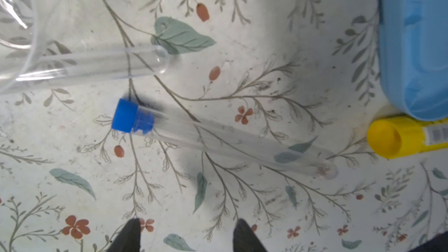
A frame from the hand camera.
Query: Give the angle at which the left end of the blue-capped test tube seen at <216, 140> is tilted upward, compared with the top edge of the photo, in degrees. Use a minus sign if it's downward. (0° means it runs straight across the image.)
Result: 15
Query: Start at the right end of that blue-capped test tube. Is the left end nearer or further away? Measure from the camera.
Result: Nearer.
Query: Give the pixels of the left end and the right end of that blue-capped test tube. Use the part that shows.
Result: <114, 113> and <337, 172>
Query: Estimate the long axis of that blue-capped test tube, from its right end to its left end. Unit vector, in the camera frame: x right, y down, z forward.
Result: x=-0.85, y=-0.23, z=-0.48
